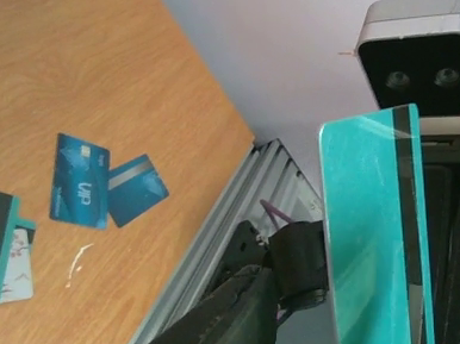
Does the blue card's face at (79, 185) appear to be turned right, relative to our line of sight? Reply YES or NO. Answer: YES
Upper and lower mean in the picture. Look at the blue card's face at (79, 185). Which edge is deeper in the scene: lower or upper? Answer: upper
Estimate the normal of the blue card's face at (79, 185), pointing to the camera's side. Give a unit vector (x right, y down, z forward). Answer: x=0.77, y=-0.34, z=-0.54
